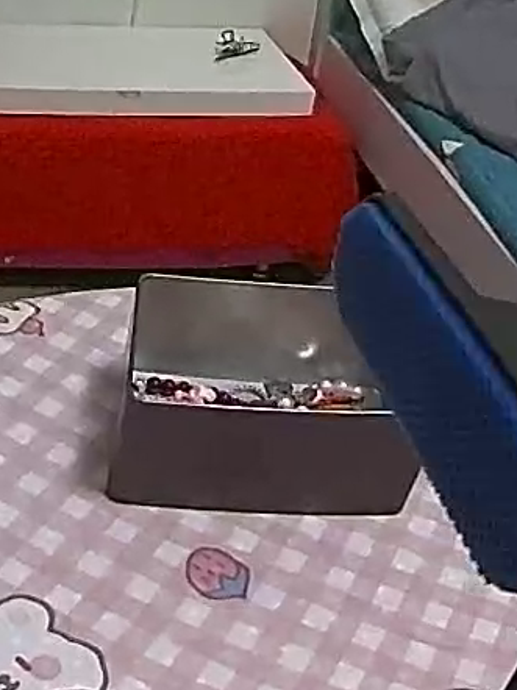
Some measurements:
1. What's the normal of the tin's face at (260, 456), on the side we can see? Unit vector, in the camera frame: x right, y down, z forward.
x=0.07, y=0.63, z=-0.77
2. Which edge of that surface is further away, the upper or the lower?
Lower
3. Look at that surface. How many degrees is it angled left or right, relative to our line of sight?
5 deg right
